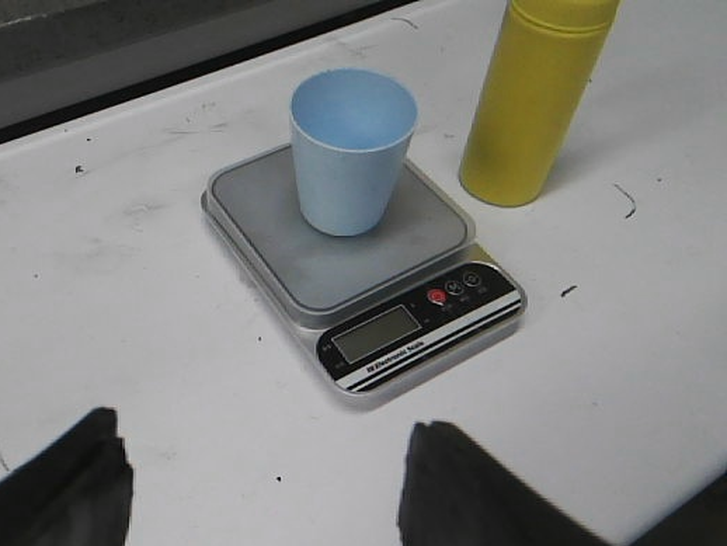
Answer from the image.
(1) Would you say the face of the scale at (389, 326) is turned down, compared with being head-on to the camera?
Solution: No.
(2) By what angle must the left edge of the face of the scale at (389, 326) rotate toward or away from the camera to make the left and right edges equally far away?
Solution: Turn it 14° away from the camera.
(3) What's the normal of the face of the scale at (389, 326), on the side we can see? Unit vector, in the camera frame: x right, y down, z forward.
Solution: (0.18, -0.57, -0.80)
